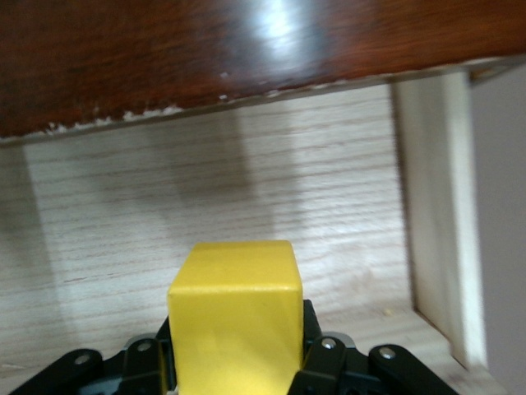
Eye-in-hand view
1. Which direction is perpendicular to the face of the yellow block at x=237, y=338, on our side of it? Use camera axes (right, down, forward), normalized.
(0.00, 0.13, -0.99)
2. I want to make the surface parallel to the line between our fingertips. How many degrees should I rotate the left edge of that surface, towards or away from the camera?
0°
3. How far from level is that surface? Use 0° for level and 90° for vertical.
3°
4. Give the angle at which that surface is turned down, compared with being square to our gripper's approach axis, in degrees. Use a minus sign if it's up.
1
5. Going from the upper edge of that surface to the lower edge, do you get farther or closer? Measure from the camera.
farther
